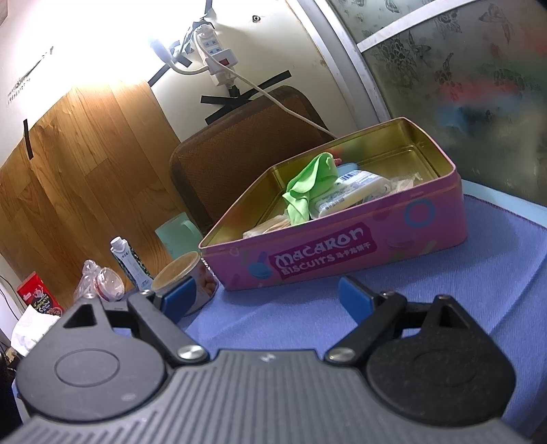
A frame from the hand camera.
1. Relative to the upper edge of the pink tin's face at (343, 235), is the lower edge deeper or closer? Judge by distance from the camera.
deeper
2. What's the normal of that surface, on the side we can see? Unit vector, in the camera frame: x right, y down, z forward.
x=-0.29, y=0.53, z=-0.79
